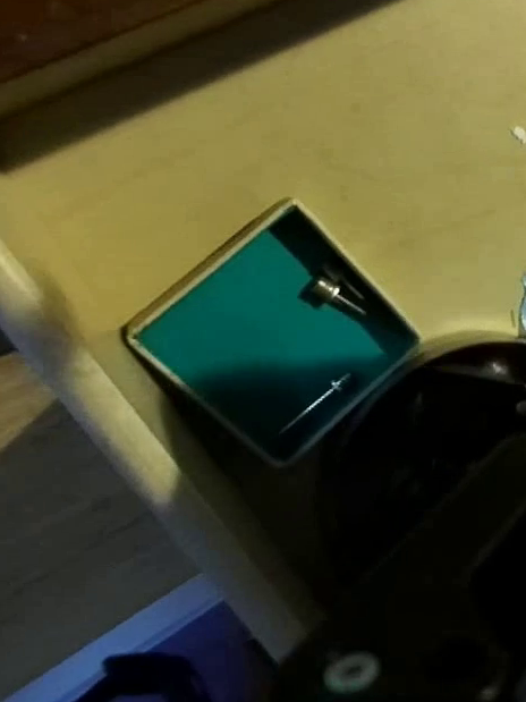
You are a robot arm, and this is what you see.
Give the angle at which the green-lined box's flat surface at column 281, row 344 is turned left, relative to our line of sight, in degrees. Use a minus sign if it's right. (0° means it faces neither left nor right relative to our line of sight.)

-14

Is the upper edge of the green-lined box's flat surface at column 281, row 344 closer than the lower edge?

yes

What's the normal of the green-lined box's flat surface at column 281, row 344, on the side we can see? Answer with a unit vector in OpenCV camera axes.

x=0.22, y=0.22, z=-0.95

